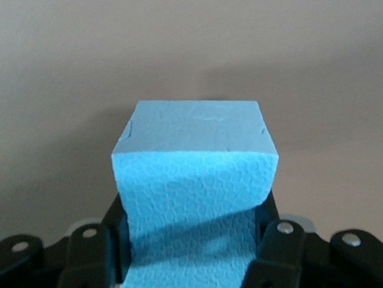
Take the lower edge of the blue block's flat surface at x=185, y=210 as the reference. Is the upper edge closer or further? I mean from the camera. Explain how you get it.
Normal (right, down, forward): x=-0.02, y=0.48, z=-0.88
Result: closer
